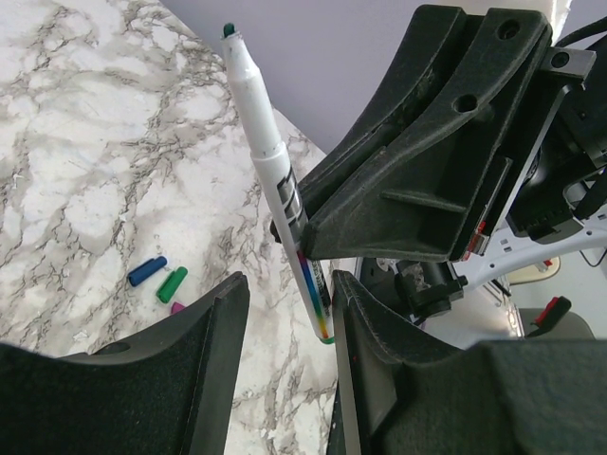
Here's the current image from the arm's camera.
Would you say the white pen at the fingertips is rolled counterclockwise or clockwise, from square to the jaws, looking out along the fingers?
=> counterclockwise
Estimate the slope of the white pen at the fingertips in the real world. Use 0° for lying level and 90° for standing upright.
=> 37 degrees
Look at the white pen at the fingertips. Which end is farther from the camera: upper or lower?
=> the lower end
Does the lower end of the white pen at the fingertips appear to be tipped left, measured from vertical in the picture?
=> no
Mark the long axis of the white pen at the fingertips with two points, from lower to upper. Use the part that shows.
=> (329, 343) and (227, 24)
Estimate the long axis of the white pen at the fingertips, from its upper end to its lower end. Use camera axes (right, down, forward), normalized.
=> (0.21, 0.71, 0.67)
